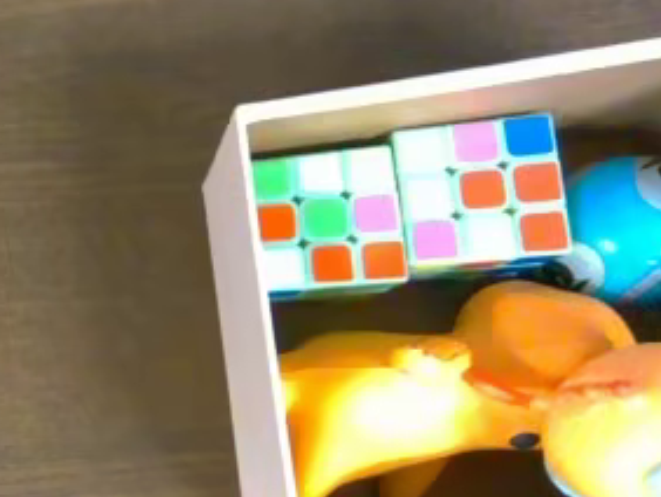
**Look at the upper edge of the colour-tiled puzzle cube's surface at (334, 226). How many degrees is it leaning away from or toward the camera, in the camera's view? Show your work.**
Normal (right, down, forward): [0.24, -0.20, -0.95]
Result: Away from the camera by 13°

